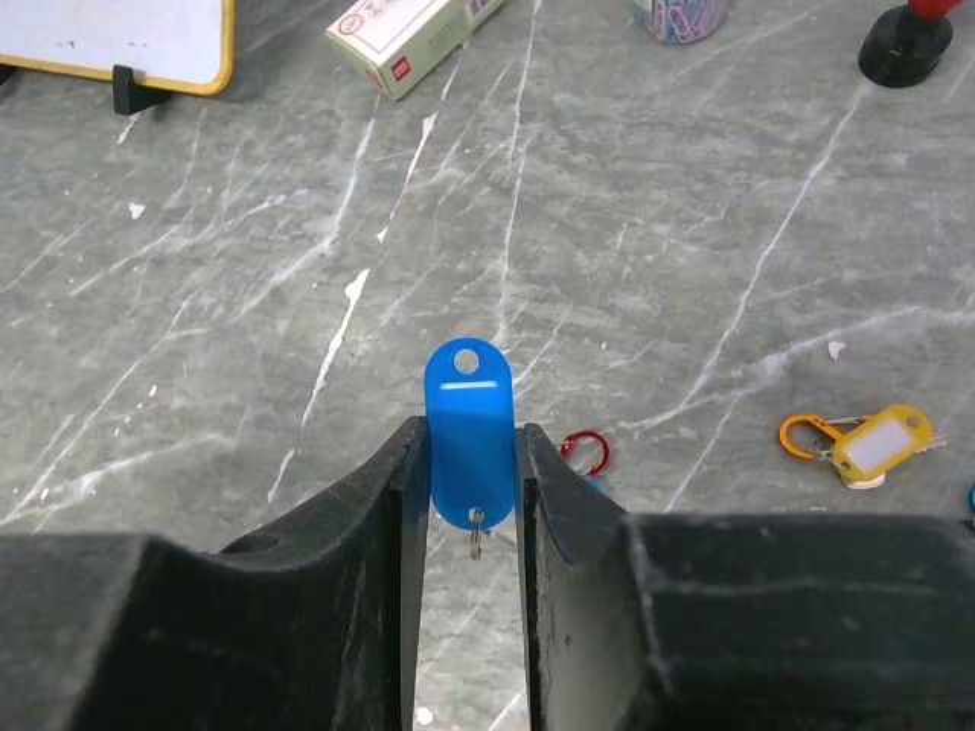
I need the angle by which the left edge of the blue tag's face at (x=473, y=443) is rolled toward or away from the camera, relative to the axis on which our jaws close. 2° away.
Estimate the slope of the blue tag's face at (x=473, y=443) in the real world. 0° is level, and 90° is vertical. 25°.
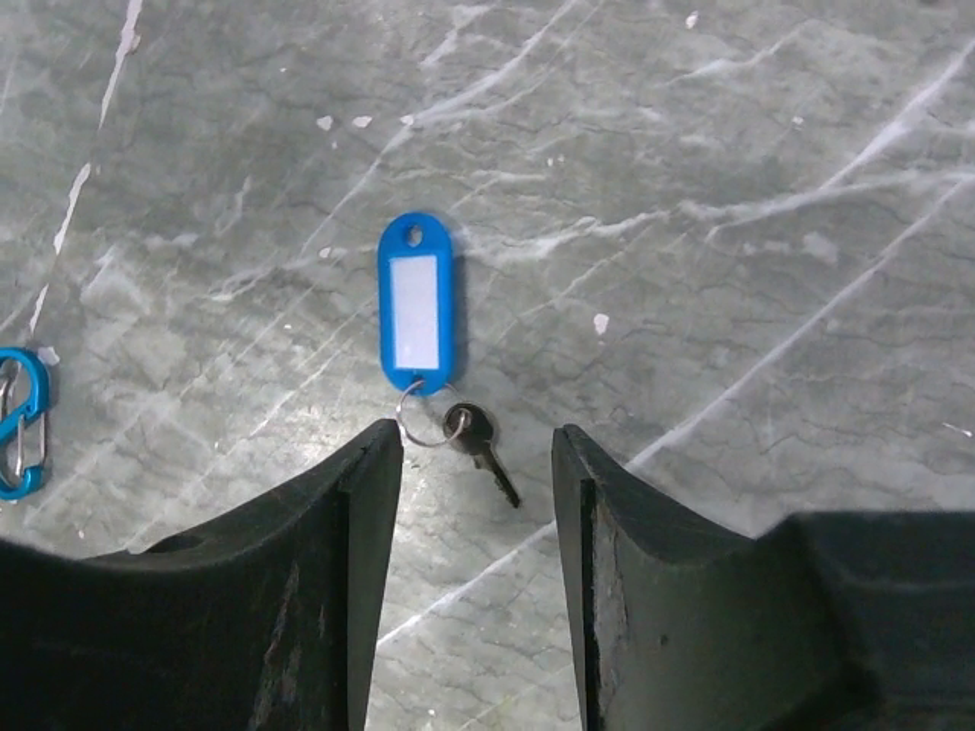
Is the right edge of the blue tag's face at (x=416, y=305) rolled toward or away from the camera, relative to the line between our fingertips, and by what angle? 17° toward.
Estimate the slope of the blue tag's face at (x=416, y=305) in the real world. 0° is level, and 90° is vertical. 4°.
